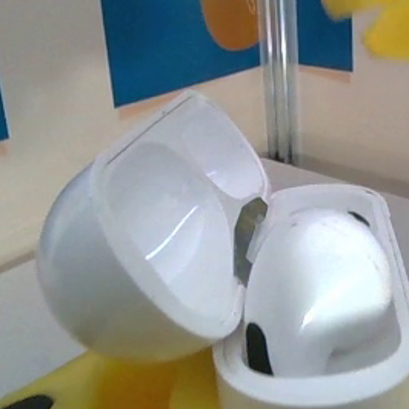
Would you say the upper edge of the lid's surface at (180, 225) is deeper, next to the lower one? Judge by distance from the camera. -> yes
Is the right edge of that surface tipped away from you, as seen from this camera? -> yes
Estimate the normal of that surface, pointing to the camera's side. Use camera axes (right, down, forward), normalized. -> [0.64, -0.63, -0.43]
